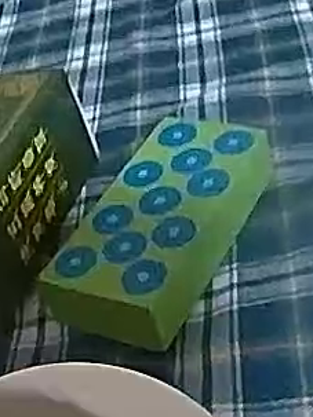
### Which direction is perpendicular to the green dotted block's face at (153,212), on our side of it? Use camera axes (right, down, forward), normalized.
x=-0.22, y=-0.74, z=-0.64

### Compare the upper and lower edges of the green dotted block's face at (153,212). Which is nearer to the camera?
the lower edge

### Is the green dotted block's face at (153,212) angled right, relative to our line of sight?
no

